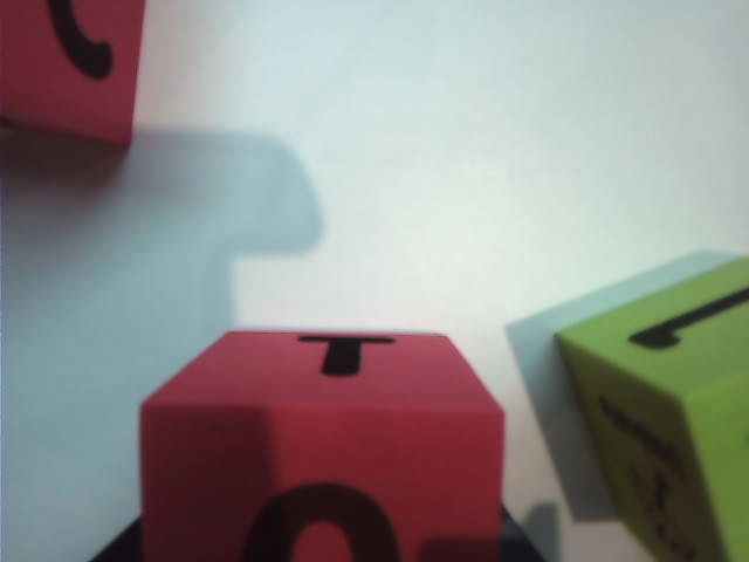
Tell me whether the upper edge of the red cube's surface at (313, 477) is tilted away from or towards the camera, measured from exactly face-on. Towards.
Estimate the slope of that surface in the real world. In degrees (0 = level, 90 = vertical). 1°.
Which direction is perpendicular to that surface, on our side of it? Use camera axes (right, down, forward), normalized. (0.03, 0.09, -1.00)
